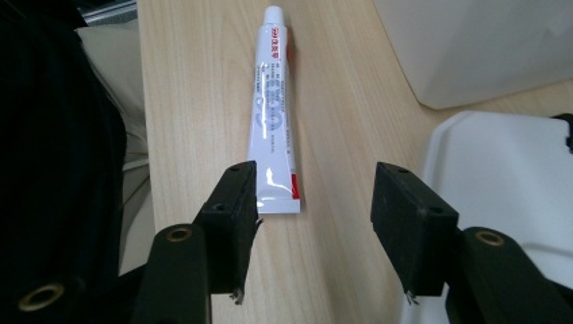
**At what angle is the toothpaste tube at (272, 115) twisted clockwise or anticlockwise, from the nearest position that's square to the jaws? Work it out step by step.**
Ends: upper (269, 6); lower (275, 213)
Axis, lower to upper (right, down, forward): (-0.04, -0.98, 0.21)
Fingers: (-0.01, -0.31, 0.95)
Result: 3 degrees anticlockwise

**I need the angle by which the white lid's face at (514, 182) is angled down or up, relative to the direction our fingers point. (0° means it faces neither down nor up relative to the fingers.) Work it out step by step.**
Normal (right, down, forward): (-0.17, -0.26, -0.95)
Fingers: (-0.01, -0.31, 0.95)
Result: 33 degrees up

